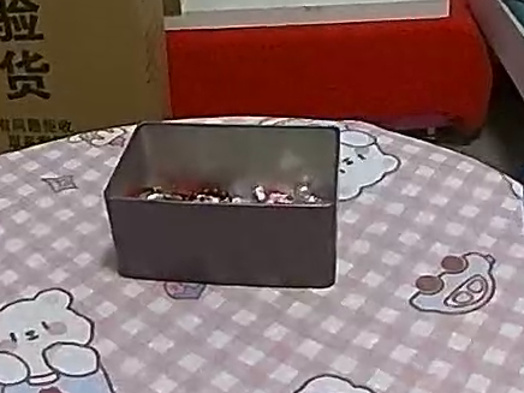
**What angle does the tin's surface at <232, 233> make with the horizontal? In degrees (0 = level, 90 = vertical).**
89°

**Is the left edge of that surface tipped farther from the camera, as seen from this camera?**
yes

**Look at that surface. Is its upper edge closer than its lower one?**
yes

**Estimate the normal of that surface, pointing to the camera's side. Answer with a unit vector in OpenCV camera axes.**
(-0.10, 0.59, -0.80)

